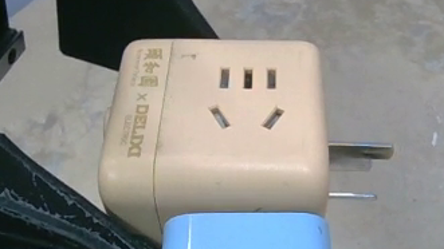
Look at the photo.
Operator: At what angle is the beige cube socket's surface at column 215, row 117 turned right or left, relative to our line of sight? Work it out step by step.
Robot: Normal (right, down, forward): x=-0.04, y=-0.63, z=-0.77
Result: Left by 4°
